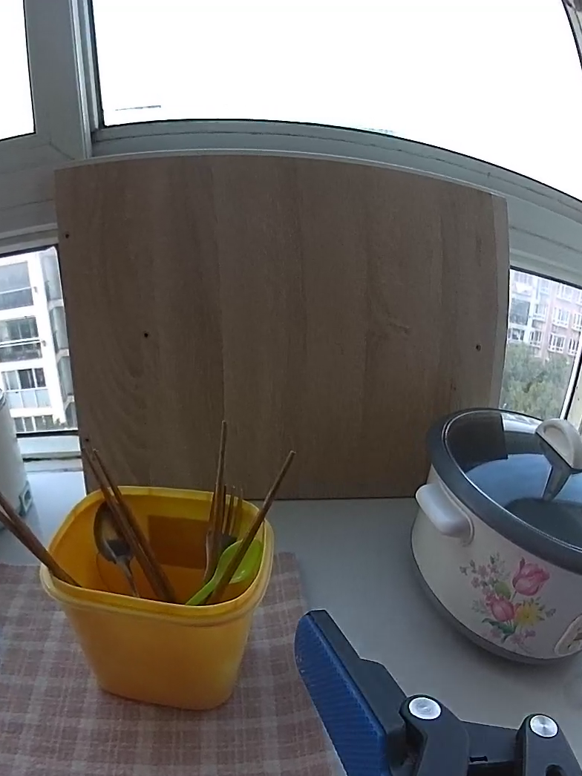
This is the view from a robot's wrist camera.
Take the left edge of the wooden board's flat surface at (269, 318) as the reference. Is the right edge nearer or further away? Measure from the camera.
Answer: Further away
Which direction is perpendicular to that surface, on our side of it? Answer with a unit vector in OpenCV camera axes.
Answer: [0.20, 0.23, -0.95]
